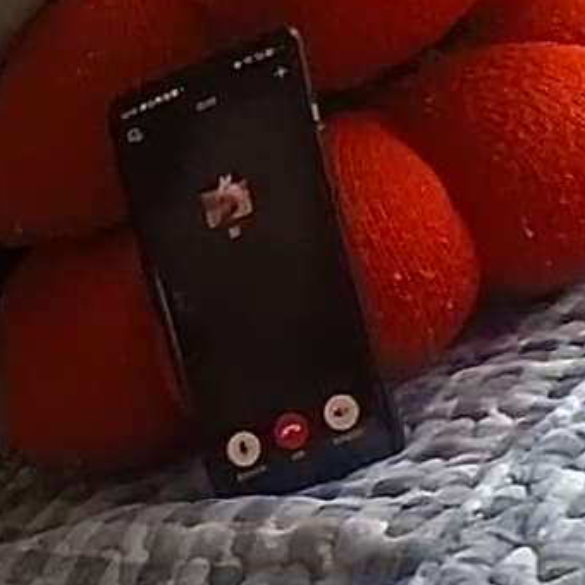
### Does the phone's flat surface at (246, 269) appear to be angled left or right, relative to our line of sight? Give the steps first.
Normal (right, down, forward): (-0.26, 0.15, -0.95)
Result: left

